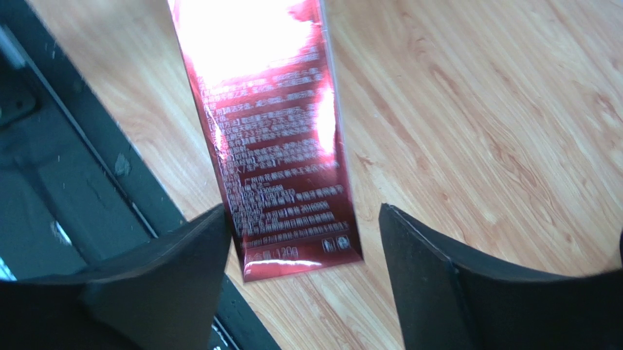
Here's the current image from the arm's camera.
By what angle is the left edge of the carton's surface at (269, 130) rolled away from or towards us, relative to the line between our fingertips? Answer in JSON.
{"direction": "towards", "degrees": 5}
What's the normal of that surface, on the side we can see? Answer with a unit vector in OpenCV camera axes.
(0.09, 0.13, -0.99)
